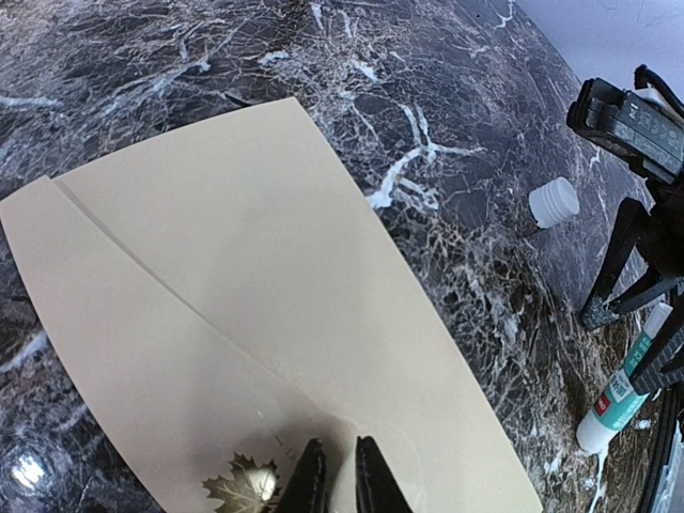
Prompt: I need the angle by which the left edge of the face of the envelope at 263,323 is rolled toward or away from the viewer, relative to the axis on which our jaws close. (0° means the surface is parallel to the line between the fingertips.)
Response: toward the viewer by 27 degrees

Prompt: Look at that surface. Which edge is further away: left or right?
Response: the right edge

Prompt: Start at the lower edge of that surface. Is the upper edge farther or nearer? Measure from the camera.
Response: farther

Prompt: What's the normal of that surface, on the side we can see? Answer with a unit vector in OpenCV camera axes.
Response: (0.46, -0.30, -0.83)

